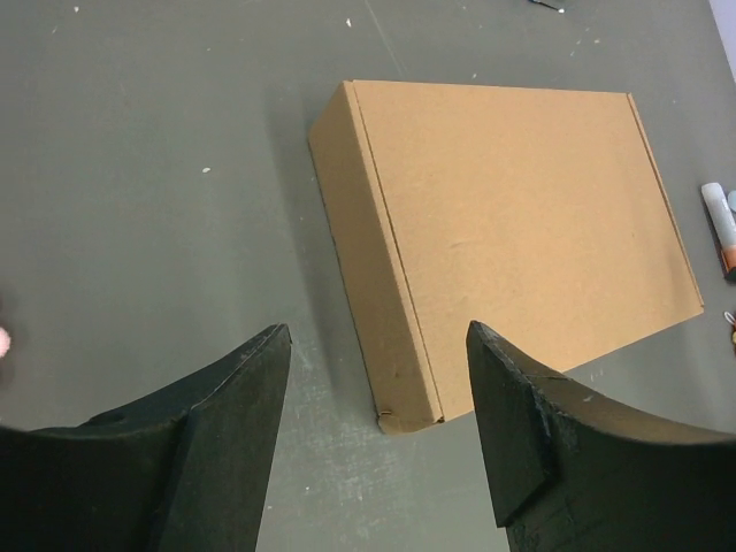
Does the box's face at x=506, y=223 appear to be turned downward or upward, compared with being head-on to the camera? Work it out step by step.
Normal (right, down, forward): x=0.43, y=-0.21, z=-0.88
Result: upward
